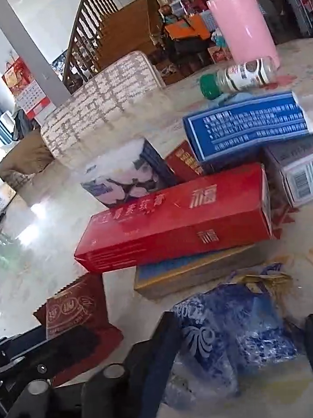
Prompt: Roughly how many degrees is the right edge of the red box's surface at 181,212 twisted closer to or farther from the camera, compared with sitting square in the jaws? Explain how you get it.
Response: Normal (right, down, forward): (-0.53, -0.64, -0.56)
Line between the fingertips: (0.95, -0.02, -0.30)
Result: 19 deg closer.

